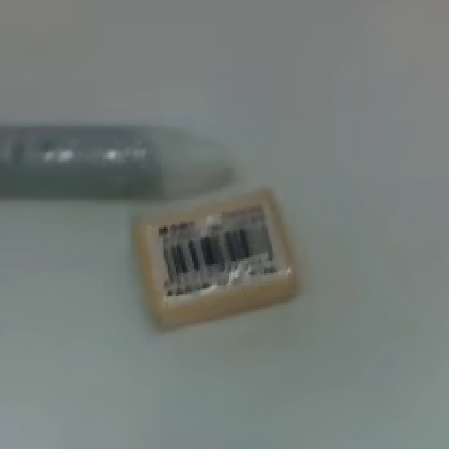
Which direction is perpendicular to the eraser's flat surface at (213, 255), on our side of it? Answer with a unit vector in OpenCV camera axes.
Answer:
x=0.01, y=-0.37, z=-0.93
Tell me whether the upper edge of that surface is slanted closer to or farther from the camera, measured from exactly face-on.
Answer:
farther
